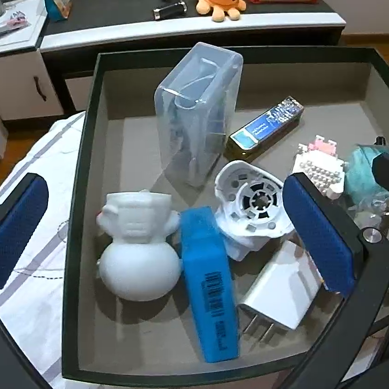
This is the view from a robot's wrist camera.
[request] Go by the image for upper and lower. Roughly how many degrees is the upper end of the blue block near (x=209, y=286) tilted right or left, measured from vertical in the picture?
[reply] 11 deg left
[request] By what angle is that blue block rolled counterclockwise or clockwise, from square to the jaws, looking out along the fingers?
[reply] 13 deg counterclockwise
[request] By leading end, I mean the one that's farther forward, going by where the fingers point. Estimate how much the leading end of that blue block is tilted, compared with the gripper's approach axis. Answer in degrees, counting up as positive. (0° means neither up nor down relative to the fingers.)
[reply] 48
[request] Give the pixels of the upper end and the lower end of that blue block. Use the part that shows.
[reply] (x=194, y=208) and (x=224, y=361)
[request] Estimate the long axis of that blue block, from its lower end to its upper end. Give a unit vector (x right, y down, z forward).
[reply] (-0.20, -0.98, 0.08)
